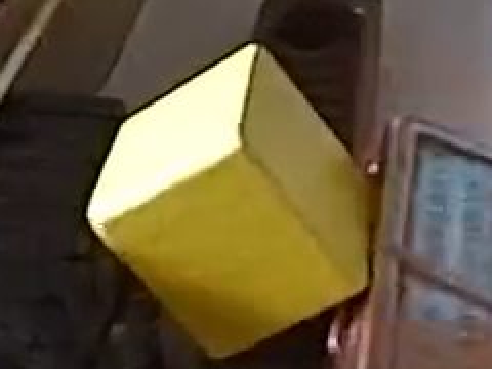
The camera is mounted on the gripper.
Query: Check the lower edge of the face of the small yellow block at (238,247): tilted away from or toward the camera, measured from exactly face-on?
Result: away from the camera
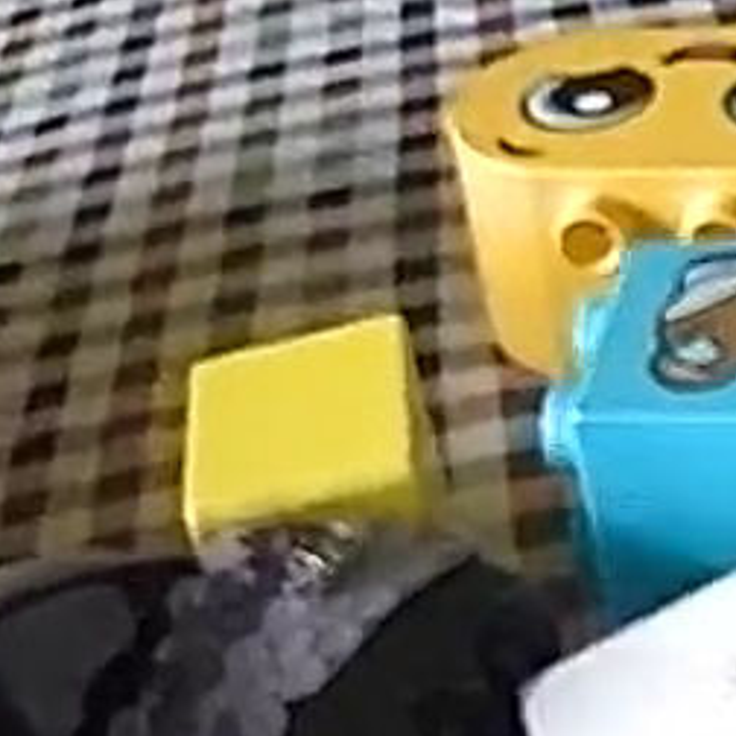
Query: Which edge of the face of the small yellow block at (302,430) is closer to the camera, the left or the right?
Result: the right edge
